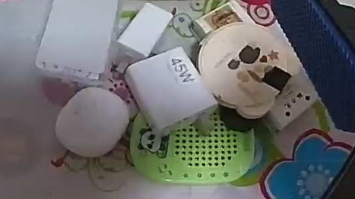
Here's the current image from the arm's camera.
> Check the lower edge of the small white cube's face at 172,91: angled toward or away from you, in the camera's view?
Toward me.
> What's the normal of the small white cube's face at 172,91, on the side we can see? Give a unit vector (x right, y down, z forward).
[0.13, -0.37, -0.92]
